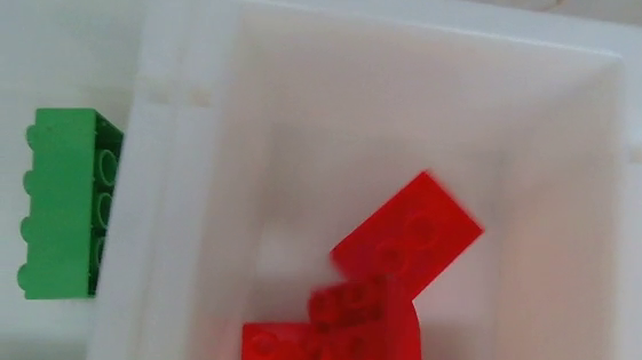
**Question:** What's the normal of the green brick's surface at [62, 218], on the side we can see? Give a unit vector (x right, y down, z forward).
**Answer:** x=0.00, y=-0.22, z=-0.97

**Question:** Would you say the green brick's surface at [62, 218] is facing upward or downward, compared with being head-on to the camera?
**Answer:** upward

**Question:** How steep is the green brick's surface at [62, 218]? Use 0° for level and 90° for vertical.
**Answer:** 4°

